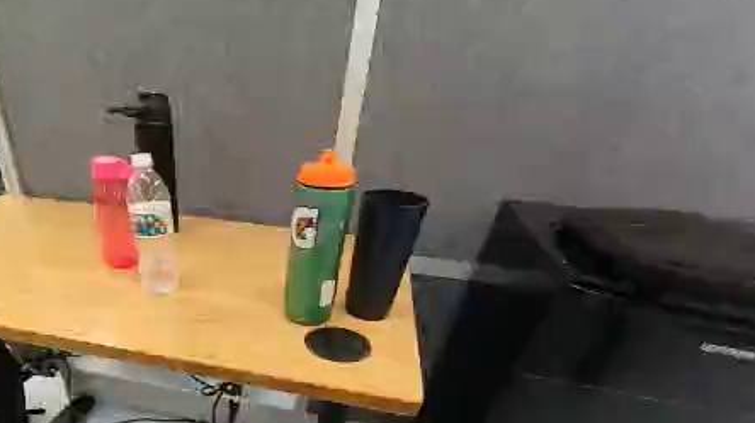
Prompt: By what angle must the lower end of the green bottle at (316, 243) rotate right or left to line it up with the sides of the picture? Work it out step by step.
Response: Ends: lower (302, 323); upper (332, 150)
Result: Turn it 10° right

